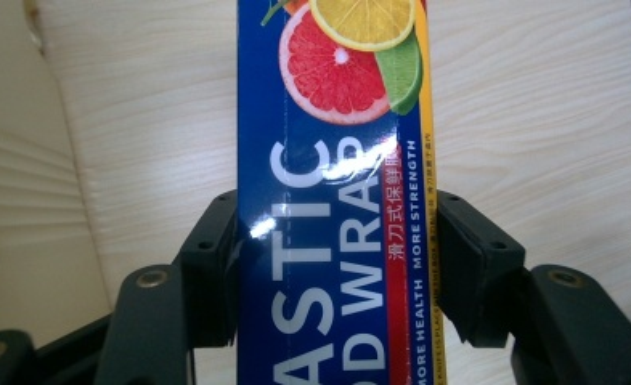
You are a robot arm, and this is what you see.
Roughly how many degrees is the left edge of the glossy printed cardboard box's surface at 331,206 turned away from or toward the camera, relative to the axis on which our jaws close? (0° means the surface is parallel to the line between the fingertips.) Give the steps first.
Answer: Normal (right, down, forward): x=0.08, y=-0.13, z=-0.99
Line between the fingertips: x=1.00, y=0.00, z=0.04
Result: Toward by 2°
